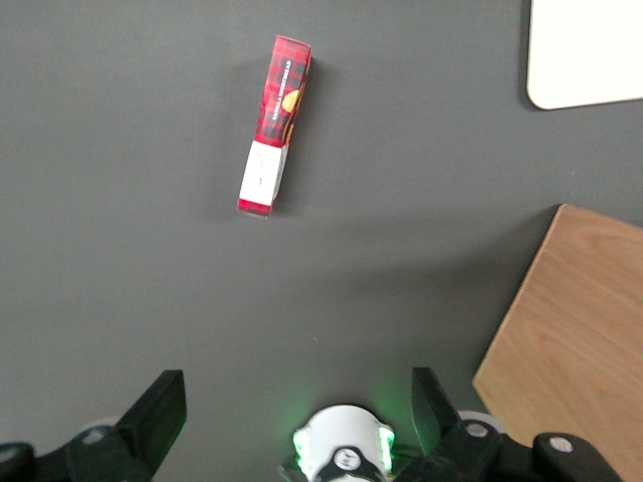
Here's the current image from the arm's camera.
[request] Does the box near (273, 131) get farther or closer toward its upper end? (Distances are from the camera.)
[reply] closer
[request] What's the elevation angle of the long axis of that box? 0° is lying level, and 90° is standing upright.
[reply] 5 deg
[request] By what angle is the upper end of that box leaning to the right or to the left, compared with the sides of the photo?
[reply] right by 14 deg
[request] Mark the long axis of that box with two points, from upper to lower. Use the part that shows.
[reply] (296, 41) and (252, 213)
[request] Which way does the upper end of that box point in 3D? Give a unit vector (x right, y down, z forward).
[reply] [0.30, -0.87, -0.39]
